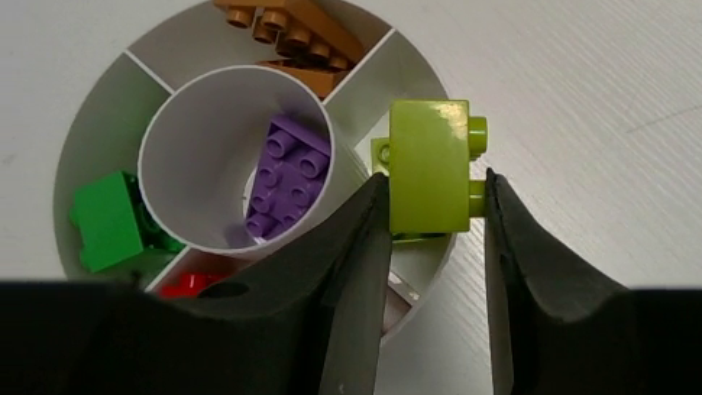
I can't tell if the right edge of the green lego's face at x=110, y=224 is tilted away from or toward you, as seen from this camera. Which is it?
toward me
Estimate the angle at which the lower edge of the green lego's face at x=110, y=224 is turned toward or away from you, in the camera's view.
9° toward me
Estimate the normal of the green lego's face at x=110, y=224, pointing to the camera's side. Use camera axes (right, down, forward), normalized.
x=-0.19, y=-0.16, z=-0.97
